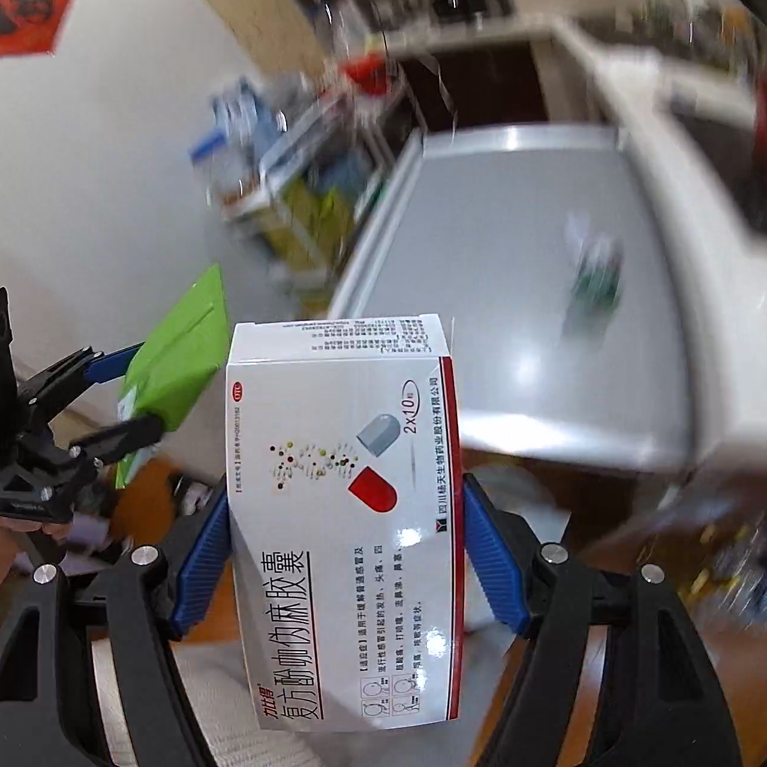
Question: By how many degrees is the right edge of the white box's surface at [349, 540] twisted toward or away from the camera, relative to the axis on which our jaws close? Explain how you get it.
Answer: Normal (right, down, forward): [0.13, -0.20, -0.97]
Line between the fingertips: [1.00, 0.00, 0.09]
Result: 2° away from the camera

